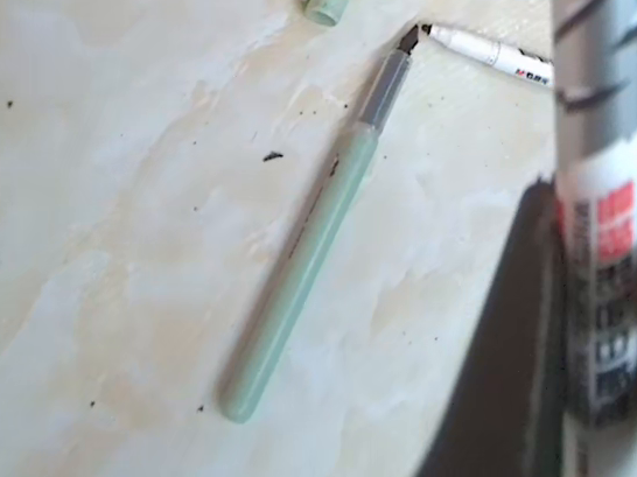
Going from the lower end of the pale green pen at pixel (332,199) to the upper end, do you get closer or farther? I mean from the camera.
farther

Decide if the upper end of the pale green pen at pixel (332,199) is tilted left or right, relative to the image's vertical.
right

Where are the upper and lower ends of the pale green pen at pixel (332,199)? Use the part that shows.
(415,25) and (228,418)

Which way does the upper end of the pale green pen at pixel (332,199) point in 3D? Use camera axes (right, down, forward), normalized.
[0.43, -0.90, 0.11]

